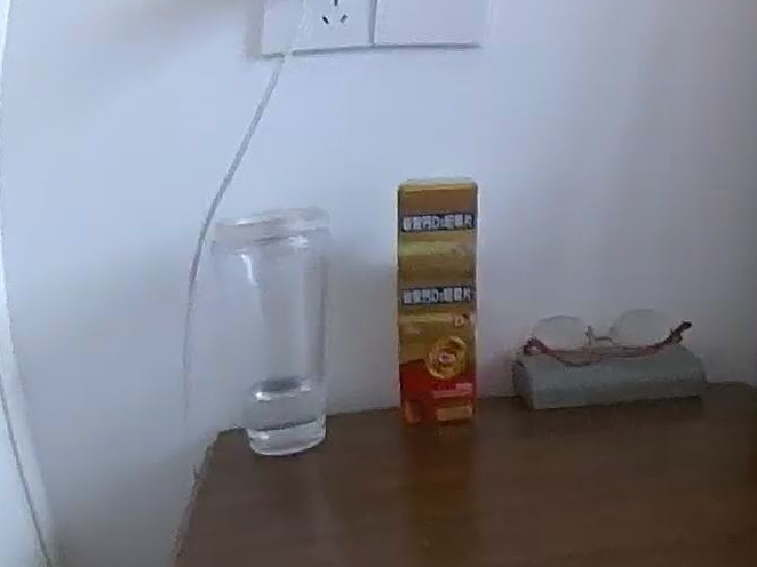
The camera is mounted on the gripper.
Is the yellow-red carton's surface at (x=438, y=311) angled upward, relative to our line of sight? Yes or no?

no

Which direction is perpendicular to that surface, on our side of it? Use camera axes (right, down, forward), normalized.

(0.00, 0.17, -0.99)

